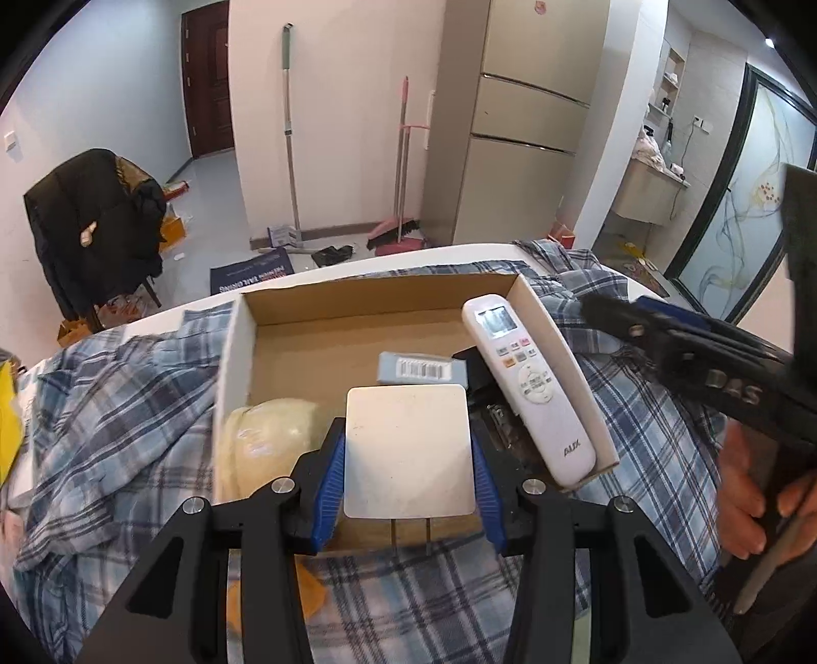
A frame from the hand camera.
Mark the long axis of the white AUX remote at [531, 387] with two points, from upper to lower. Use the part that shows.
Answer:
[473, 297] and [582, 480]
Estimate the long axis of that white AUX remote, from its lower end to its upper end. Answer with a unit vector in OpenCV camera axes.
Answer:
(-0.43, -0.80, 0.41)
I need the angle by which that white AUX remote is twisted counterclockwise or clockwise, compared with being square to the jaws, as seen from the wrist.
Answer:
counterclockwise by 32°
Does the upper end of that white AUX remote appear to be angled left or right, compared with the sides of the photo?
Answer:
left
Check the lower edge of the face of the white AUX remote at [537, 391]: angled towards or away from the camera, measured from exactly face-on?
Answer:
towards
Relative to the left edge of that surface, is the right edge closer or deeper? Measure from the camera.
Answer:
deeper
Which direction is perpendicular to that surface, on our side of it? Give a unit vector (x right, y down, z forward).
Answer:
(0.17, -0.52, -0.83)
